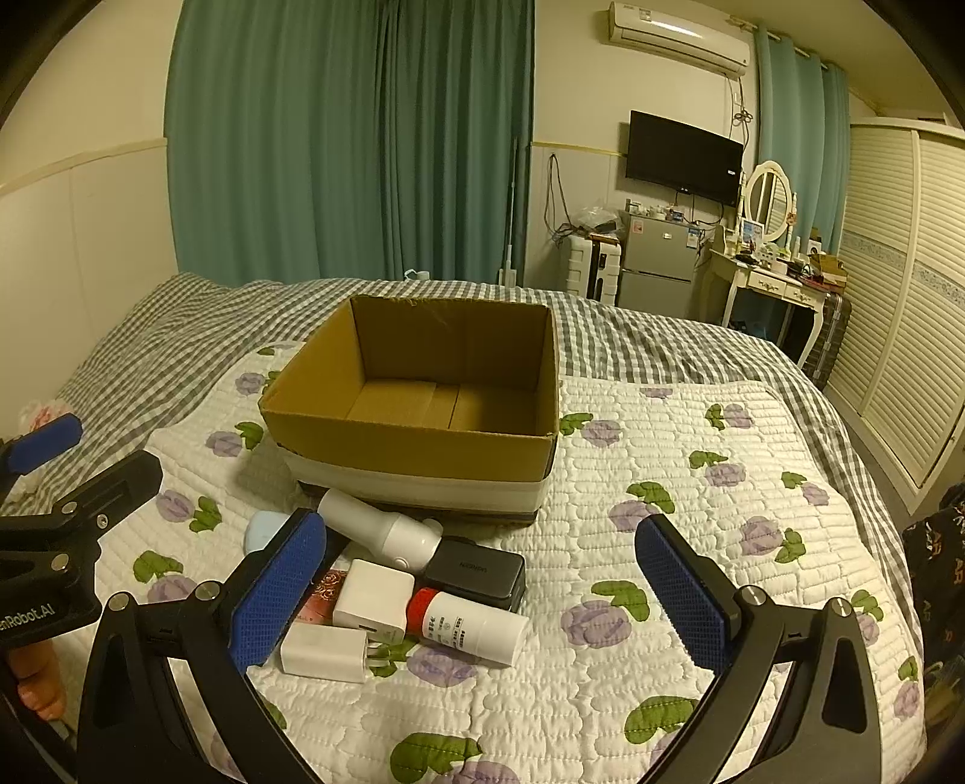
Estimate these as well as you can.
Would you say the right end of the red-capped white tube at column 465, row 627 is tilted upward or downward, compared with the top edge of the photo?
downward
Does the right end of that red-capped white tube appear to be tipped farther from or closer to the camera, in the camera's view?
closer to the camera
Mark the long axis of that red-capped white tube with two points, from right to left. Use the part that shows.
column 524, row 644 and column 408, row 606
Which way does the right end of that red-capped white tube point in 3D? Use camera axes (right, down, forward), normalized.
x=0.93, y=0.12, z=-0.34
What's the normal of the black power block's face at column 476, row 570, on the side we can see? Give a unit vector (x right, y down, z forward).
x=-0.08, y=-0.85, z=-0.52
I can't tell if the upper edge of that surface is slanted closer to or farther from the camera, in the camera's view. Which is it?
farther from the camera
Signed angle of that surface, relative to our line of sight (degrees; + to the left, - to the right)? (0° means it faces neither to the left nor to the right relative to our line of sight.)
6
